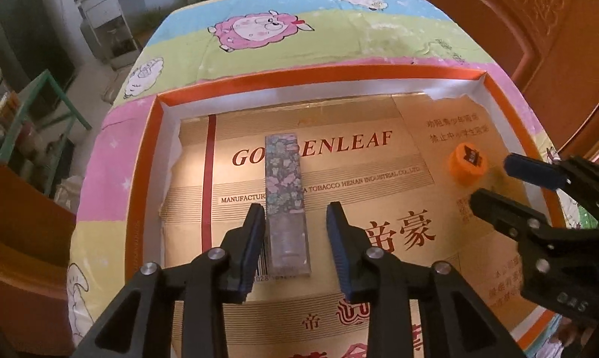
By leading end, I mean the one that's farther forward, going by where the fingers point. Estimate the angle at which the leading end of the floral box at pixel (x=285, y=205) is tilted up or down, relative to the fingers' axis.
Up by 40 deg.
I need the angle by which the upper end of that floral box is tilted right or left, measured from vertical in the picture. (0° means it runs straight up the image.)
Left by 4 deg.
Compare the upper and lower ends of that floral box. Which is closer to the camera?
Lower.
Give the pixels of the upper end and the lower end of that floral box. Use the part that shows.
(x=280, y=133) and (x=290, y=277)
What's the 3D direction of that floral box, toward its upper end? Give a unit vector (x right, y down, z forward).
(-0.09, -0.89, 0.45)
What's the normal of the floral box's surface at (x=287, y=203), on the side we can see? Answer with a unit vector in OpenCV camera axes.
(0.01, -0.46, -0.89)
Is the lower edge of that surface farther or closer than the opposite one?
Closer.
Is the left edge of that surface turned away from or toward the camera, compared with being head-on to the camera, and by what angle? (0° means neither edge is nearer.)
Away by 2 deg.
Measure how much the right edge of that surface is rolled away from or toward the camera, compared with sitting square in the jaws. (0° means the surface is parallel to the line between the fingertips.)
Toward by 1 deg.
